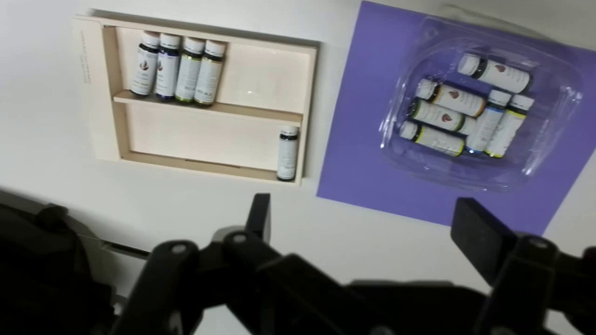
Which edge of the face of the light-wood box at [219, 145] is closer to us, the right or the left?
the right edge

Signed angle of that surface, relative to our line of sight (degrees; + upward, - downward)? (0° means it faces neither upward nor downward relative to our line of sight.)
-23

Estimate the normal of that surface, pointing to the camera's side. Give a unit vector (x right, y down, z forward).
[-0.08, 0.42, -0.90]

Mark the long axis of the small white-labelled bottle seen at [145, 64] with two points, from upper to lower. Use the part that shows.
[151, 31] and [140, 95]

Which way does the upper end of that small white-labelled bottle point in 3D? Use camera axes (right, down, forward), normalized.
[0.36, -0.84, -0.41]

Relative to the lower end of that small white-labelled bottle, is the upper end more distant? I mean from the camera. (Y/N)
N

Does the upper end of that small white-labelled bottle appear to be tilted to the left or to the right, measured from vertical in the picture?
to the right

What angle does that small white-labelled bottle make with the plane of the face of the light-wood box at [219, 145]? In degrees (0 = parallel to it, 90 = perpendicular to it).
1°

